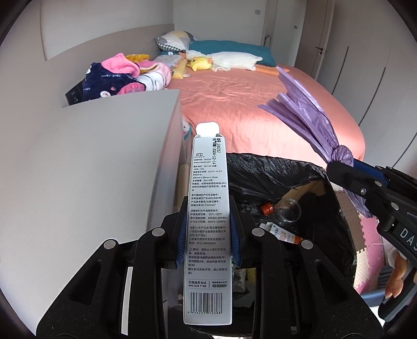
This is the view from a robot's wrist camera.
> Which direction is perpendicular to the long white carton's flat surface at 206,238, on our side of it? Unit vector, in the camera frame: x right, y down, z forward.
(-0.02, -0.56, -0.83)
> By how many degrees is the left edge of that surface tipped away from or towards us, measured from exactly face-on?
away by 2 degrees
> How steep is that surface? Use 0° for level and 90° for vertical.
5 degrees
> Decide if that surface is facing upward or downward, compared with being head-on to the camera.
up
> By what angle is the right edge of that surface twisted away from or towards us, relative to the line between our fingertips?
towards by 2 degrees
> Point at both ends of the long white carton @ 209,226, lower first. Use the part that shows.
209,325 and 208,123
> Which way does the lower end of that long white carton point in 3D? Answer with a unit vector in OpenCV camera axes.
(0.00, 0.83, -0.56)
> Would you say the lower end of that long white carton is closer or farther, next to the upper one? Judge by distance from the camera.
closer
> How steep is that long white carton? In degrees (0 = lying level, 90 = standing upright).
4 degrees
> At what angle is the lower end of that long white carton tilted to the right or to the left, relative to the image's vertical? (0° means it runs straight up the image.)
0 degrees
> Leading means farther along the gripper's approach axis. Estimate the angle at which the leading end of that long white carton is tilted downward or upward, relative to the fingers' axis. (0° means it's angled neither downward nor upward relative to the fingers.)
up by 40 degrees
